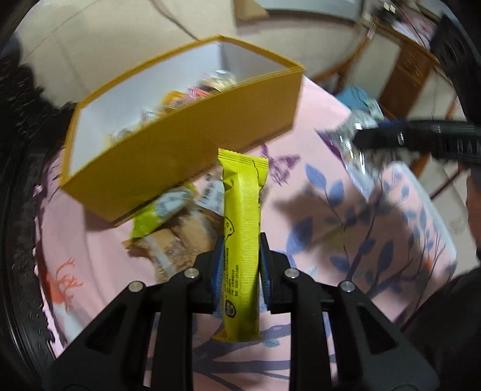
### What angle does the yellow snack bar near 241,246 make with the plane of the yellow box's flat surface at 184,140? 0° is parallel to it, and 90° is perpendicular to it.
55°

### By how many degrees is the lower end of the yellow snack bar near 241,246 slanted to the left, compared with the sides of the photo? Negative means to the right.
1

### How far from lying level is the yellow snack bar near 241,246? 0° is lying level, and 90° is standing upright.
12°

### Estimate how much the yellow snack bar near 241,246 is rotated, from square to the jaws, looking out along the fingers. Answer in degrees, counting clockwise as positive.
1

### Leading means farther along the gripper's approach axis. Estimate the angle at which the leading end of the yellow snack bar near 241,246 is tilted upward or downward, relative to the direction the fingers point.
upward by 60°

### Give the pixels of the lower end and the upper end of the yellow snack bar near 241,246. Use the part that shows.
240,342 and 242,149

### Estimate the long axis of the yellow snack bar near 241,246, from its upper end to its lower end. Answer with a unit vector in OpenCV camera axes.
[-0.01, 0.97, -0.23]

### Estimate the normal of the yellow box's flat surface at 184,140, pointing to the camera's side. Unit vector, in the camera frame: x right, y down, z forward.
[0.52, 0.76, -0.39]

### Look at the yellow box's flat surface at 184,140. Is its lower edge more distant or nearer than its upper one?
more distant

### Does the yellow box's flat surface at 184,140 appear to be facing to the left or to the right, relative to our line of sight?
to the right

